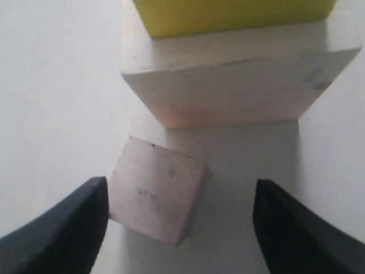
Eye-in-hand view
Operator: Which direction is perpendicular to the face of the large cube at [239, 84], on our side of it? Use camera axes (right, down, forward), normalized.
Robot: (0.04, 0.97, -0.23)
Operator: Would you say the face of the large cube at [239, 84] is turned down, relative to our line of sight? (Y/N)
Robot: Y
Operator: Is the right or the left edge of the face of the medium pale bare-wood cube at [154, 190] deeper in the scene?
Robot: left
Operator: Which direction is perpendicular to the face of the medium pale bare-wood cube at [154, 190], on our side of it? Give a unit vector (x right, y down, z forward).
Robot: (-0.13, -0.22, -0.97)
